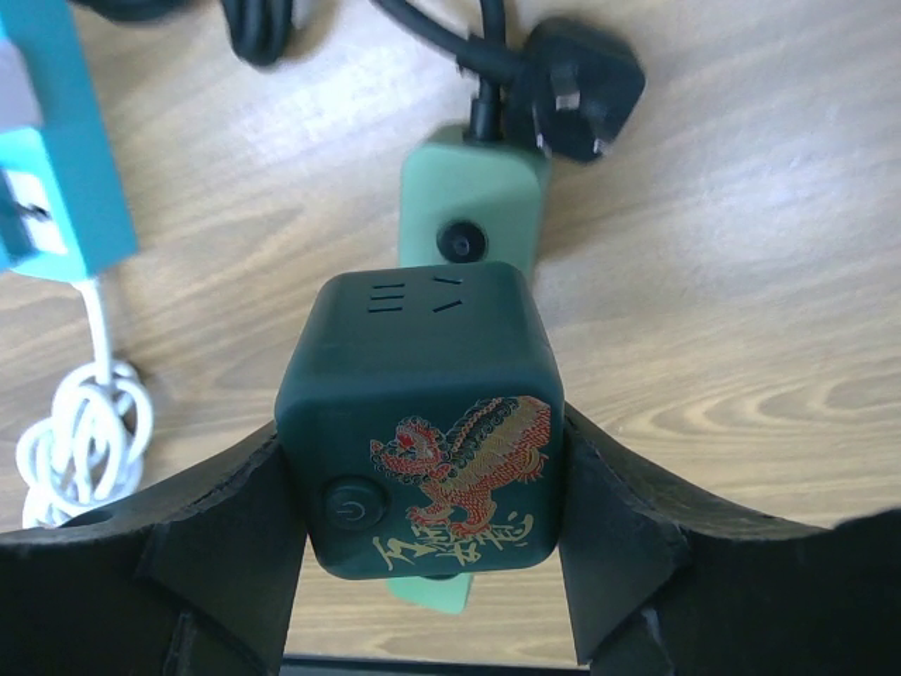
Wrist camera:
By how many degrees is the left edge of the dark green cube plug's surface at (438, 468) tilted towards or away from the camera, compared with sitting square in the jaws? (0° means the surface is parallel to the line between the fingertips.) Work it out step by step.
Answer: Normal (right, down, forward): [0.01, 0.47, -0.88]
Line between the fingertips: [1.00, -0.01, -0.01]
Result: 1 deg towards
